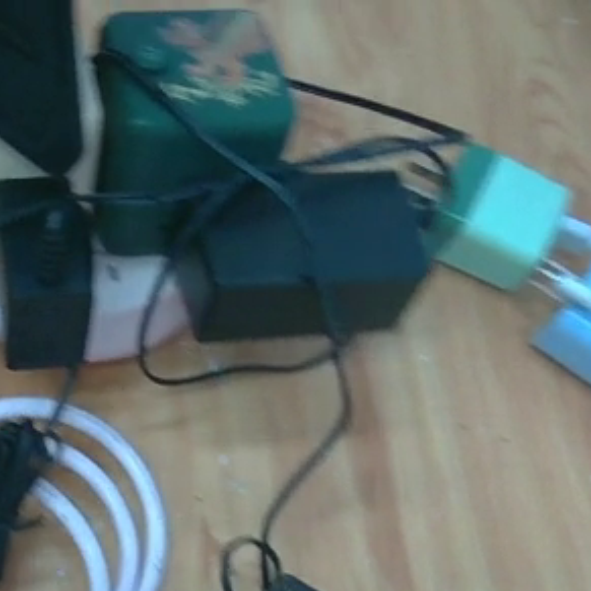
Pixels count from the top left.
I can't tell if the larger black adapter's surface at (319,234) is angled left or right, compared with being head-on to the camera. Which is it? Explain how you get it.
Normal (right, down, forward): (0.33, -0.52, -0.79)
Result: Right
